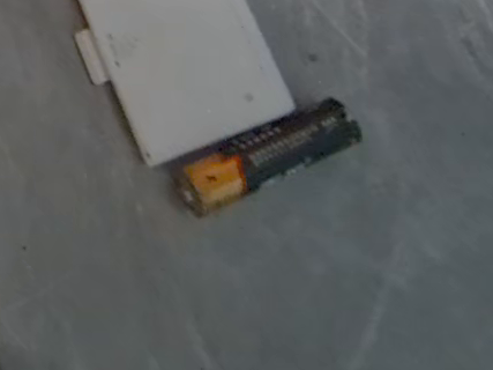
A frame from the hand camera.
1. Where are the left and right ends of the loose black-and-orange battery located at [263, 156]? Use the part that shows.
[179, 195] and [351, 115]
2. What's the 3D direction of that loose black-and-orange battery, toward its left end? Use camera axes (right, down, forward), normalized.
x=-0.80, y=0.44, z=-0.41
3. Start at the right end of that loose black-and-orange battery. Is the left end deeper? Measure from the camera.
nope
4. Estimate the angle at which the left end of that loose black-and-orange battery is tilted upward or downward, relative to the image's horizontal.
downward by 25 deg
